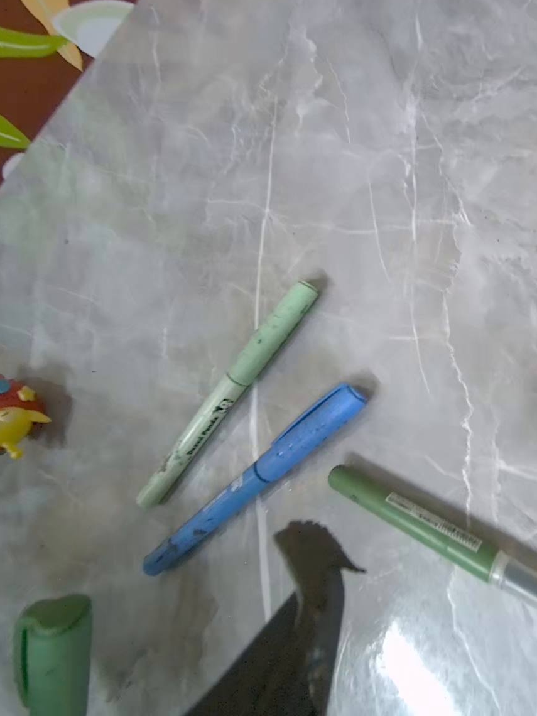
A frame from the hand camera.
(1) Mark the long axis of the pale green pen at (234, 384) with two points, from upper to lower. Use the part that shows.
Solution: (311, 284) and (140, 507)
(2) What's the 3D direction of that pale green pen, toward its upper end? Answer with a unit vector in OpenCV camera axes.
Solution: (0.56, -0.75, -0.35)
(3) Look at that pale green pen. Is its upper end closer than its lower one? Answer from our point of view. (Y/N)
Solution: Y
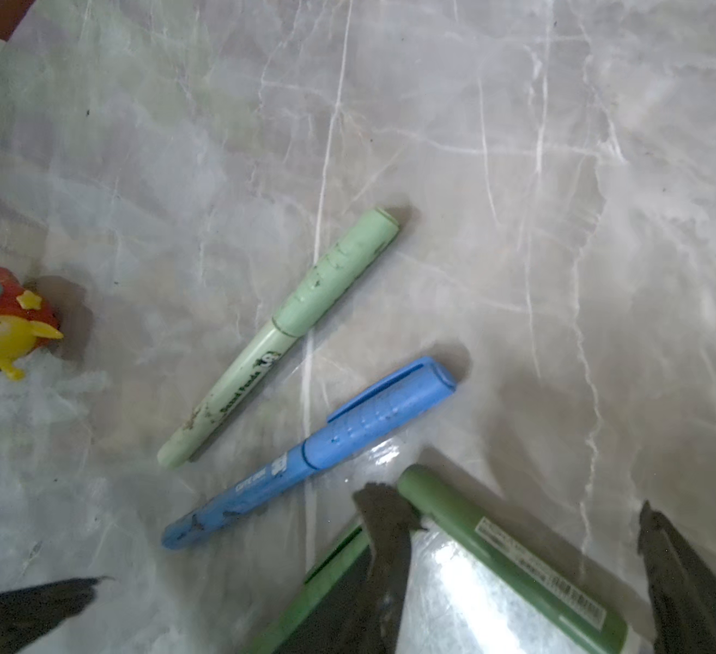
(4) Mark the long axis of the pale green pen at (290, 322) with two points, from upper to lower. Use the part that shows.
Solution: (388, 213) and (162, 465)
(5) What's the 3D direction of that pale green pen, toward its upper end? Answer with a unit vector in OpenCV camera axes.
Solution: (0.61, -0.67, -0.43)
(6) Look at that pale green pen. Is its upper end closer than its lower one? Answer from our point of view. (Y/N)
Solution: Y
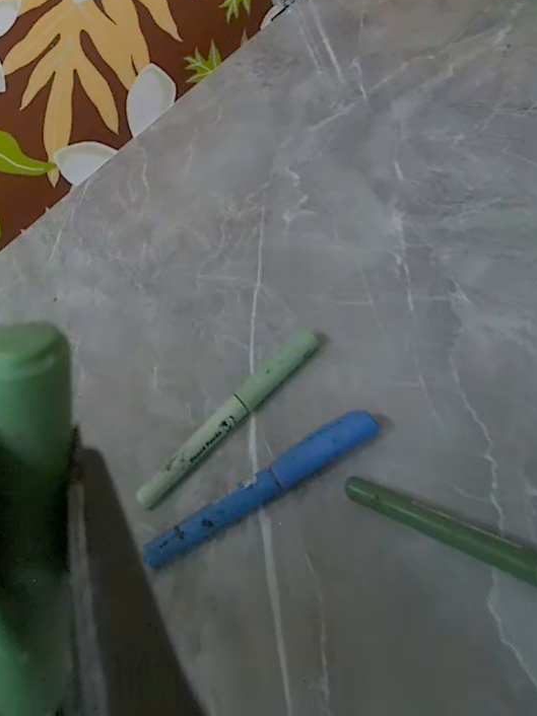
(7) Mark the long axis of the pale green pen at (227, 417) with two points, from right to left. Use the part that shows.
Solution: (314, 333) and (140, 503)
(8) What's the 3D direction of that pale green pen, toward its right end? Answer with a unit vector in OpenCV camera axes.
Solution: (0.72, -0.67, 0.19)
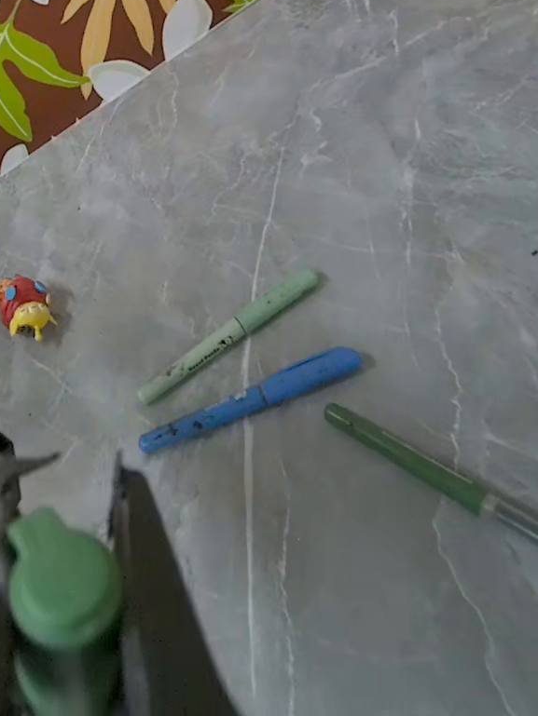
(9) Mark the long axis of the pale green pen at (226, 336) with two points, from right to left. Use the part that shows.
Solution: (315, 271) and (140, 400)
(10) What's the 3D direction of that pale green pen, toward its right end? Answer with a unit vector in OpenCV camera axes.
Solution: (0.80, -0.58, 0.13)
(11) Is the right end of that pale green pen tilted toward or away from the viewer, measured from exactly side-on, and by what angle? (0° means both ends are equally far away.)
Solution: away by 6°
